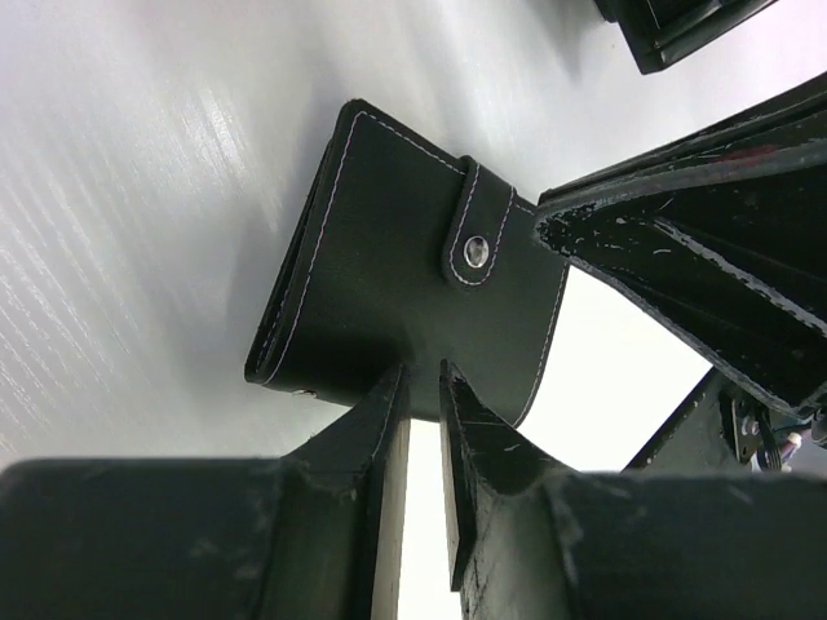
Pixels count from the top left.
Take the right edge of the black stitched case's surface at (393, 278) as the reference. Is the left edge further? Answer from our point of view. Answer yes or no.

no

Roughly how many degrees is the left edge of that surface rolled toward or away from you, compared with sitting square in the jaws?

toward by 37 degrees

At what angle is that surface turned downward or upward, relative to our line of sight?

down by 11 degrees

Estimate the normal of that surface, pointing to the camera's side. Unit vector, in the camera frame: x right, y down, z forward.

(0.57, 0.21, -0.79)

